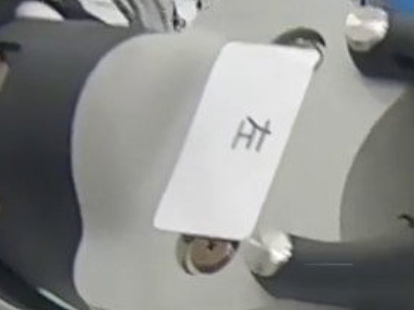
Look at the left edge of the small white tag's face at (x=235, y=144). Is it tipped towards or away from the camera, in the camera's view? Away.
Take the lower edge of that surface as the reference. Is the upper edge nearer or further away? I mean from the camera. Further away.
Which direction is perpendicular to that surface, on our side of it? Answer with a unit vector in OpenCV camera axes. x=-0.52, y=-0.59, z=-0.61
